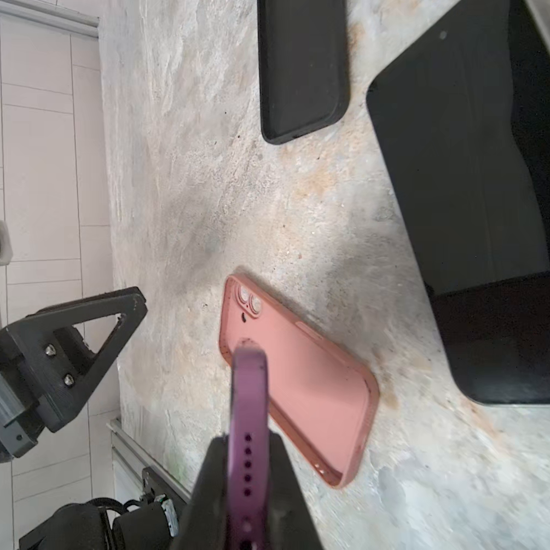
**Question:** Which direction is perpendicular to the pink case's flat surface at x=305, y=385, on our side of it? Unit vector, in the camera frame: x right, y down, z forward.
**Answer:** [-0.79, 0.07, -0.61]

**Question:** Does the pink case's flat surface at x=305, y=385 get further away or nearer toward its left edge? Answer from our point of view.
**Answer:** Further away.

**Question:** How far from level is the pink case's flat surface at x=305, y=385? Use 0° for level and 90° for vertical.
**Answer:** 0°.

